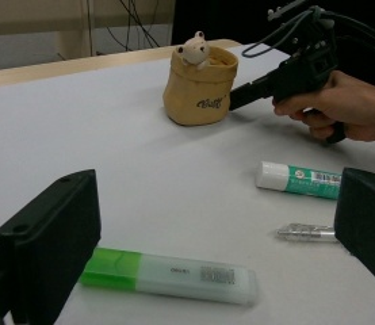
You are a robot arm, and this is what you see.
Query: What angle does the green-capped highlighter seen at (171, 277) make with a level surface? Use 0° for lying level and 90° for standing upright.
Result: 0°.
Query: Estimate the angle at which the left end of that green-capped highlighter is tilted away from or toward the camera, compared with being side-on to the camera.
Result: Toward by 2°.
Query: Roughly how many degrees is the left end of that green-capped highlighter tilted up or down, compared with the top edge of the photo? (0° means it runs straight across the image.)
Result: Up by 8°.
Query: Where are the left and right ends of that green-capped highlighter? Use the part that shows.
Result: (83, 265) and (258, 288)
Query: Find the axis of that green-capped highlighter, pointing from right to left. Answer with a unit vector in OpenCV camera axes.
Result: x=-0.99, y=-0.15, z=-0.02
